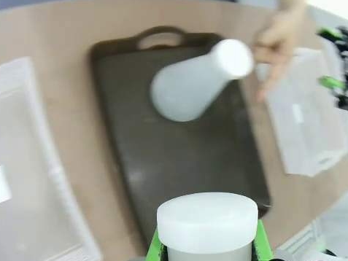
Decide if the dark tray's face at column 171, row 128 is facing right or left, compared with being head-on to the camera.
Right.

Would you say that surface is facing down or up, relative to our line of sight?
Up.

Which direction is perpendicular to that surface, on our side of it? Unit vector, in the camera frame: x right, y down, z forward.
[0.44, -0.16, -0.88]

